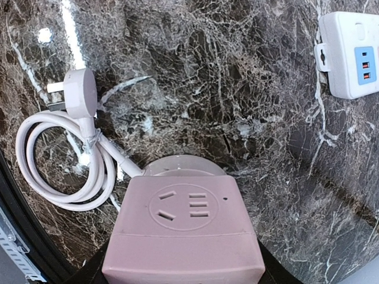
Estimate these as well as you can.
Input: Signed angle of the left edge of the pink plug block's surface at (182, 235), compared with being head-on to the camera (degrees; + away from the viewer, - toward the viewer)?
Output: 1
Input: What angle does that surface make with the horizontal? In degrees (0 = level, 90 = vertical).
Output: 82 degrees
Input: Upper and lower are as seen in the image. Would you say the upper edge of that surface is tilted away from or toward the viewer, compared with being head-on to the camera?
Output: Away from the viewer
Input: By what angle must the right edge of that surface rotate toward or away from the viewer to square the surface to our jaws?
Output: 0 degrees
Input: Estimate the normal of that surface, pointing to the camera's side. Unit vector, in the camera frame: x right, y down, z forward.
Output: [0.01, -0.90, -0.43]
